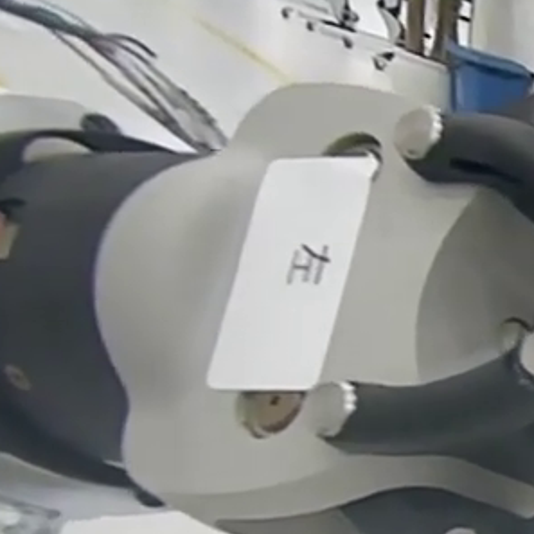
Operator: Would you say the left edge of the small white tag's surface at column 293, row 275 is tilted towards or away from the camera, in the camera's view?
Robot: away
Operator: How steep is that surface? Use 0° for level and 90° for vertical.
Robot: 59°
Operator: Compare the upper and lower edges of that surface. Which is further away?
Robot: upper
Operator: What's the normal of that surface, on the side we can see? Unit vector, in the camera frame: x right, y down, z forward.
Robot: x=-0.72, y=-0.44, z=-0.54
